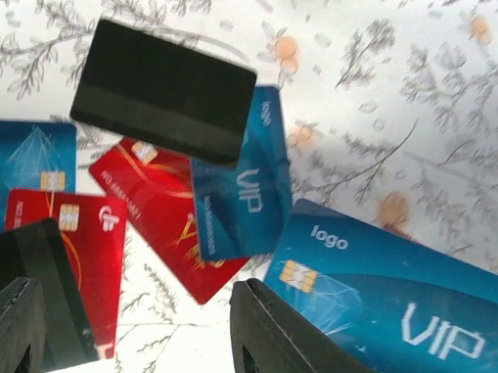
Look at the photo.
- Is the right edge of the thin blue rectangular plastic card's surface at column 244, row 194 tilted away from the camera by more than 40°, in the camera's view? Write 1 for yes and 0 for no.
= 0
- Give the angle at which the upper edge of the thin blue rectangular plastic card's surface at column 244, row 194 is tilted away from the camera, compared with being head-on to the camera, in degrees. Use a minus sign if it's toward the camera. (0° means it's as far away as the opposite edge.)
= 1
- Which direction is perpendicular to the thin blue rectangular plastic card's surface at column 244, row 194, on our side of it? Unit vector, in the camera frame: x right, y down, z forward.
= x=0.48, y=-0.04, z=-0.88
